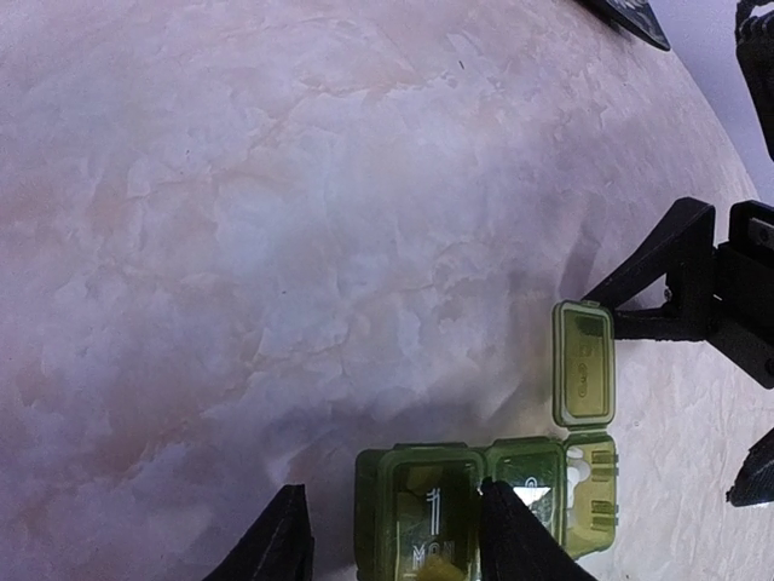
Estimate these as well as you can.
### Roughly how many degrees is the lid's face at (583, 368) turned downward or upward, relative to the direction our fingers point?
Up by 40 degrees.

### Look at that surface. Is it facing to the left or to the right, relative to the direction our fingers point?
Right.

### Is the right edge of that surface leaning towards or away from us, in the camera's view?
Away.

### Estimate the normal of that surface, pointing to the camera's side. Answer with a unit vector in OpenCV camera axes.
(0.38, -0.23, -0.90)

